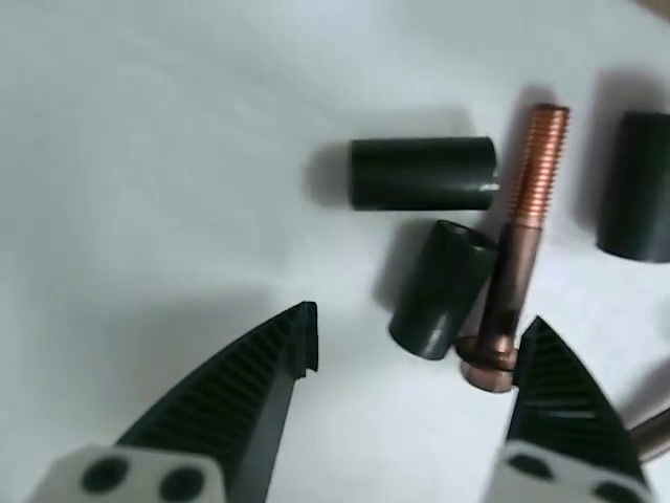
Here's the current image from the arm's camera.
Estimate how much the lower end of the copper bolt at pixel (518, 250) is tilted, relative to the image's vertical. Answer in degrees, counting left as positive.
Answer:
15
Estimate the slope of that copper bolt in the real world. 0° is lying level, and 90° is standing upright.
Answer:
1°
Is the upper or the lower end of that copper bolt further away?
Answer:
the lower end
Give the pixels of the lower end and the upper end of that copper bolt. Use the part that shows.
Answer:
(482, 389) and (556, 105)
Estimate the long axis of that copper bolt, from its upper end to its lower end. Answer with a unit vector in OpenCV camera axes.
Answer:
x=-0.13, y=0.94, z=0.31
